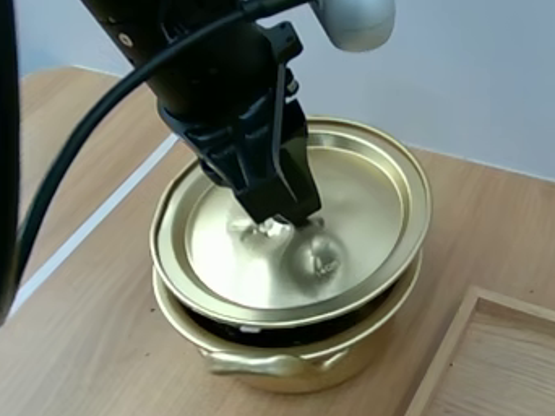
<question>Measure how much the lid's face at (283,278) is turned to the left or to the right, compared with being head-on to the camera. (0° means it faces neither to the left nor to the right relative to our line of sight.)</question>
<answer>12 deg to the left</answer>
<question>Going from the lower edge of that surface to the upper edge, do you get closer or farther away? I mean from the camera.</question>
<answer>farther away</answer>
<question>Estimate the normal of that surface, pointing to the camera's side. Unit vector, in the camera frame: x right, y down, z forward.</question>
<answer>[-0.16, -0.75, -0.65]</answer>
